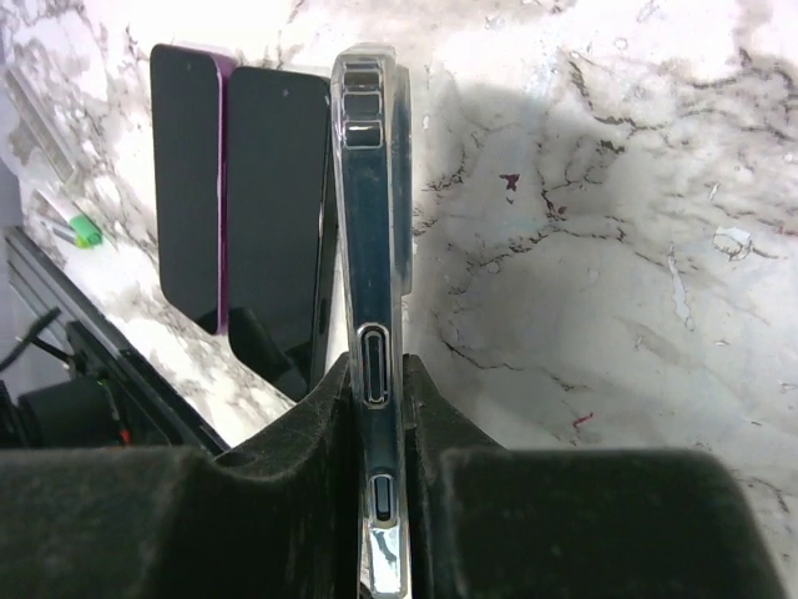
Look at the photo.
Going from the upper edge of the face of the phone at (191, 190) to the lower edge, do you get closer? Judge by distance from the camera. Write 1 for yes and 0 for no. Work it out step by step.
Normal (right, down, forward): [-0.65, 0.22, -0.73]
Result: 0
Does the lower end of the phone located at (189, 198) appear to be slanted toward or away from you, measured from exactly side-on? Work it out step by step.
Ends: lower (196, 334); upper (182, 47)
Axis, upper to lower (right, down, forward): [-0.11, 0.92, 0.37]
Result: Away.
